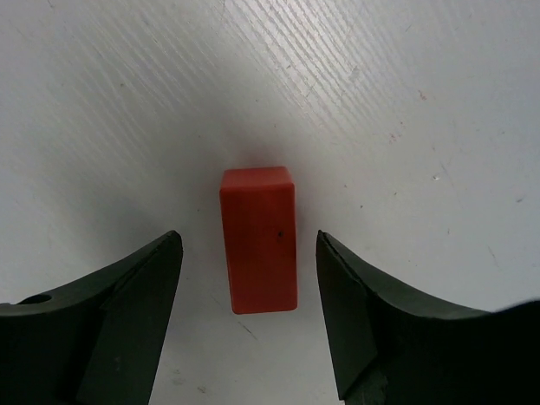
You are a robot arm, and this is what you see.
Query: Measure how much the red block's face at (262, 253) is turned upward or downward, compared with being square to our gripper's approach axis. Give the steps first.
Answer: Normal (right, down, forward): (0.07, 0.34, -0.94)
Fingers: (-0.01, -0.78, 0.63)
Result: 31 degrees up
